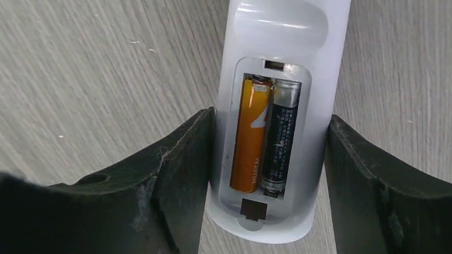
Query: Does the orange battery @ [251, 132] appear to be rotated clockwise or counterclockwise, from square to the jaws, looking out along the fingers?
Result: Clockwise
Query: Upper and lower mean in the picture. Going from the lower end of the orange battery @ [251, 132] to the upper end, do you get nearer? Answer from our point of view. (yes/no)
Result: Yes
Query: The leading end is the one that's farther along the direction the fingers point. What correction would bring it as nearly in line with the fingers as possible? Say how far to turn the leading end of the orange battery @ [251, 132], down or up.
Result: Turn it 50 degrees down
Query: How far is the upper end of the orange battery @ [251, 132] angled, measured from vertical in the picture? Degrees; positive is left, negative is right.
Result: -7
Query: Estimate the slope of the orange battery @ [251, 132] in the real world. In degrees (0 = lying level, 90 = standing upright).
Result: 15 degrees
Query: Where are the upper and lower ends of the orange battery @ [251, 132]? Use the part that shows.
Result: [258, 76] and [243, 192]
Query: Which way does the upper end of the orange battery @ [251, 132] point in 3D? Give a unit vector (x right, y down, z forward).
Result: x=0.10, y=-0.94, z=-0.33
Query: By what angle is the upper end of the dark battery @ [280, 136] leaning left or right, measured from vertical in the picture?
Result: 9 degrees right
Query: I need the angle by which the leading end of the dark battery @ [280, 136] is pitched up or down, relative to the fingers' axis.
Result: 49 degrees up
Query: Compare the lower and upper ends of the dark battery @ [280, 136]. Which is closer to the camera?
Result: The upper end
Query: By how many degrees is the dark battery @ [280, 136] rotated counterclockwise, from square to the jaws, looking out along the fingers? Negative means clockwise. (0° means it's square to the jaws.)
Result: -11
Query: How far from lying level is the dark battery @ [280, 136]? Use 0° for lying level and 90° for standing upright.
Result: 16 degrees
